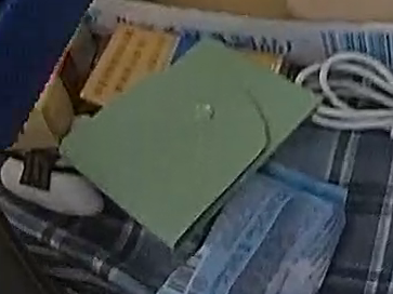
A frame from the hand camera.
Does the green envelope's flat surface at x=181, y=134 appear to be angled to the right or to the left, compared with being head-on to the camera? left
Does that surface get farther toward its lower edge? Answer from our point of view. no
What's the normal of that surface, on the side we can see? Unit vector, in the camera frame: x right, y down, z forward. [-0.20, -0.53, -0.82]
